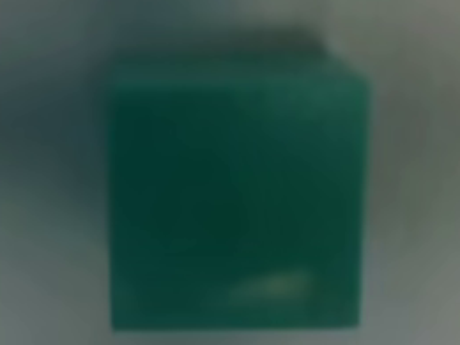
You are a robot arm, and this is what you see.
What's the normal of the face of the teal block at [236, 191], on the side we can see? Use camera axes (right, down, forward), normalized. x=0.02, y=0.21, z=-0.98
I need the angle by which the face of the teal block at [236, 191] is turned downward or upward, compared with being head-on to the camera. 13° down
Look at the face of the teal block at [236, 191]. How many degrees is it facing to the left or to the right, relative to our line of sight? 1° right
